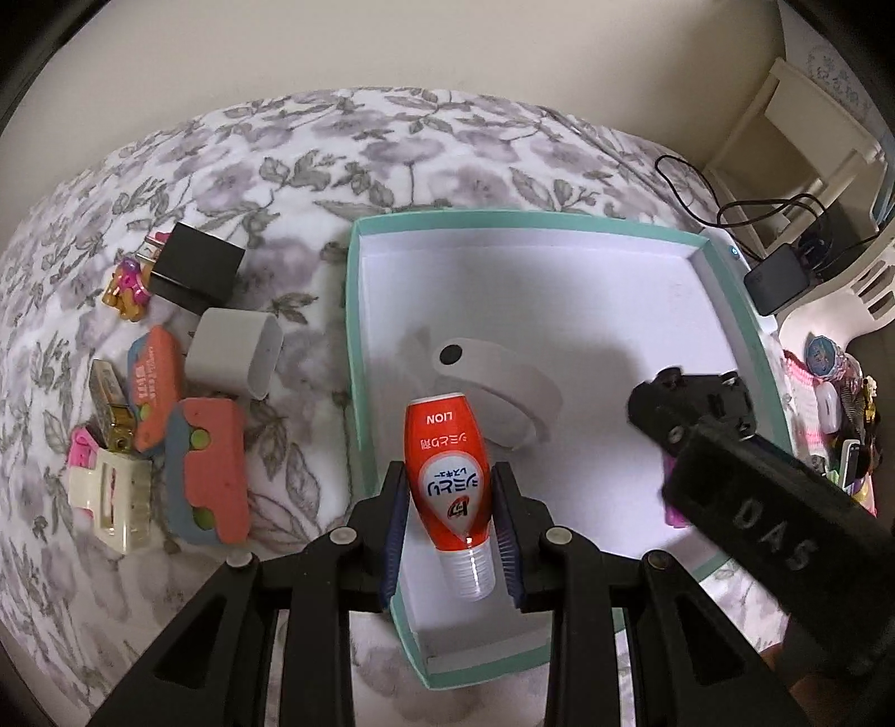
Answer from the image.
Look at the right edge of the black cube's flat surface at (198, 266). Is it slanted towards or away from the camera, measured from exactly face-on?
away

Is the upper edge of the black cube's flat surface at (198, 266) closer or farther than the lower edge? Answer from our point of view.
farther

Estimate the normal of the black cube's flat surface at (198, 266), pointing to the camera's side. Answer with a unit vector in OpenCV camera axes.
(0.75, -0.23, -0.62)

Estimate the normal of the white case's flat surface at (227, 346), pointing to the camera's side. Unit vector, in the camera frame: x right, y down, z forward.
(0.11, -0.36, -0.93)

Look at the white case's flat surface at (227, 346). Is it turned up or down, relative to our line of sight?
up

